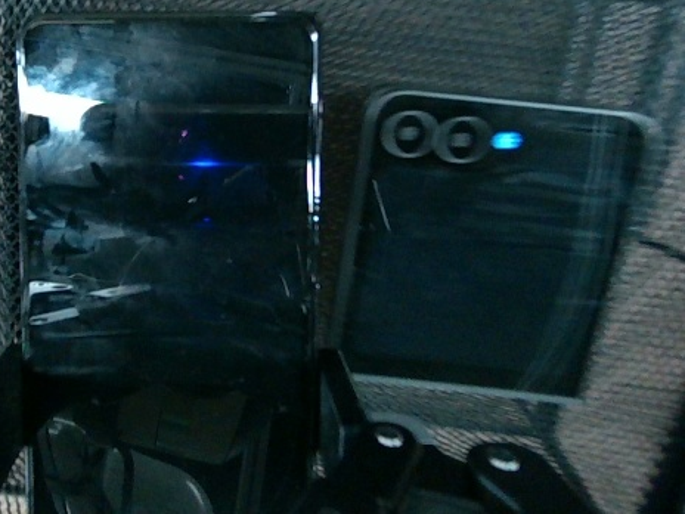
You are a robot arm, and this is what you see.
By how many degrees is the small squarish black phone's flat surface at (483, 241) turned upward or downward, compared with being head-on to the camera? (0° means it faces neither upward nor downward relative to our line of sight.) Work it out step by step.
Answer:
Normal (right, down, forward): x=0.17, y=0.38, z=-0.91
Result: 22° down
